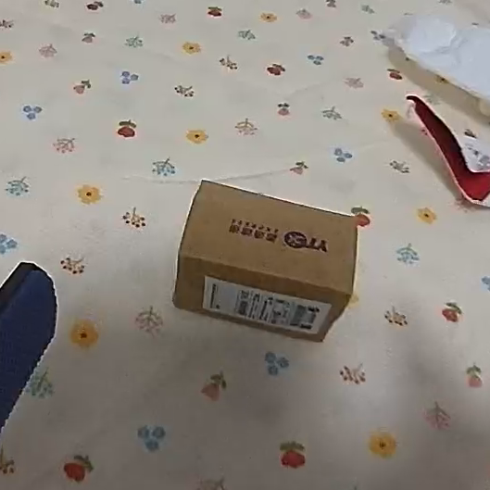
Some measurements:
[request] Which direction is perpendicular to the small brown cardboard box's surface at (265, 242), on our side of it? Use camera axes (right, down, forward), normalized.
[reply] (0.14, -0.52, -0.84)
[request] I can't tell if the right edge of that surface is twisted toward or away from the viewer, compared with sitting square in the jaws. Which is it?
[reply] away
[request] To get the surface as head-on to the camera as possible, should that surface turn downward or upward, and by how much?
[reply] turn it down by 32 degrees
